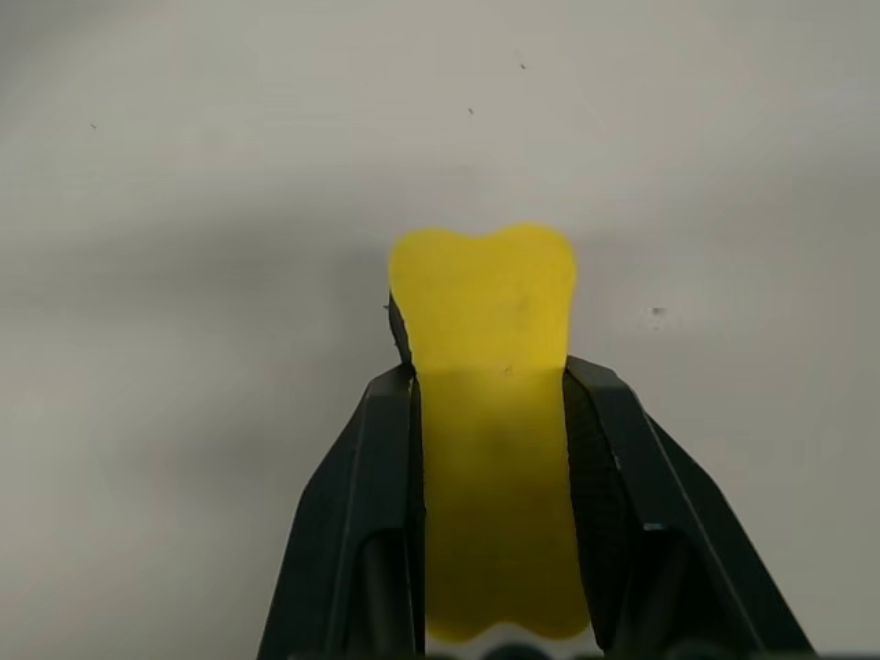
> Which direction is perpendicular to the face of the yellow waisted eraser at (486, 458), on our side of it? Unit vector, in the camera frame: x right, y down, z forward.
[-0.03, -0.27, -0.96]
